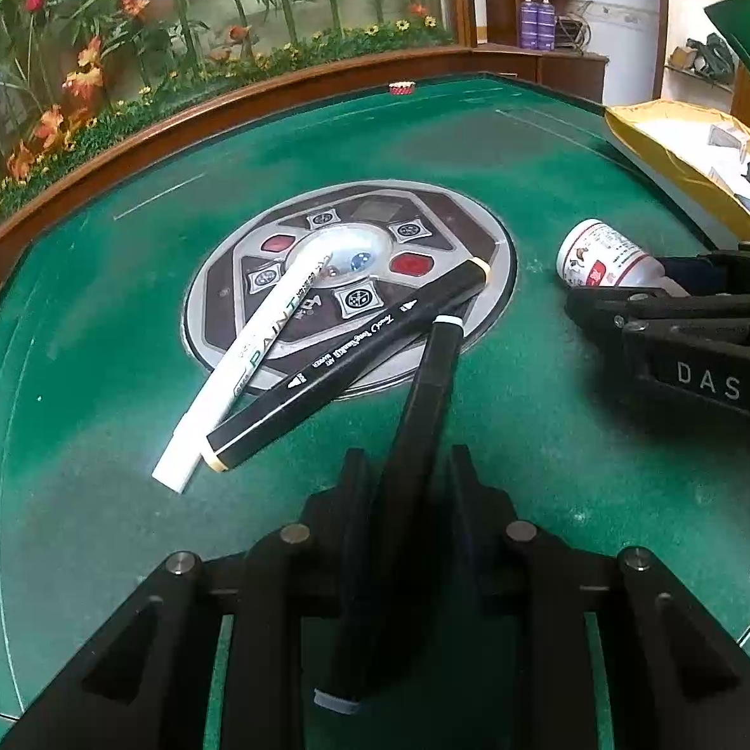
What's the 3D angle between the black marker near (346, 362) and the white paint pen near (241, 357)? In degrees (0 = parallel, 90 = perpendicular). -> 30 deg
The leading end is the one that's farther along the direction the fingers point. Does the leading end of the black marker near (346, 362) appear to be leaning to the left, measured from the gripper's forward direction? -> No
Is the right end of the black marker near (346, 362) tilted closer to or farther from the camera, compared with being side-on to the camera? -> Farther from the camera
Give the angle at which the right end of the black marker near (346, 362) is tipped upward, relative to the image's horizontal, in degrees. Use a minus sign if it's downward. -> 35
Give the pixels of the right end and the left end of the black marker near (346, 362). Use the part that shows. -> (487, 265) and (207, 462)
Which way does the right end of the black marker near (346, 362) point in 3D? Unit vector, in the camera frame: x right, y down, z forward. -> [0.78, -0.57, 0.27]
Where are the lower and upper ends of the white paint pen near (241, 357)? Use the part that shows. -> (165, 485) and (330, 236)
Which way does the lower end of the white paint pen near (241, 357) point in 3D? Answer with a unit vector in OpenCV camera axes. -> [-0.37, 0.79, -0.50]
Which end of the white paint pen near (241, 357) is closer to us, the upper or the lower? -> The lower end
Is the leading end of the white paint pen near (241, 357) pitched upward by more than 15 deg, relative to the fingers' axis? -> Yes
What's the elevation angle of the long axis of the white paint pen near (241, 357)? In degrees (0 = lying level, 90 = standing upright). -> 1 deg
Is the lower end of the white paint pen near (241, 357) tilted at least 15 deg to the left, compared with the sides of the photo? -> Yes
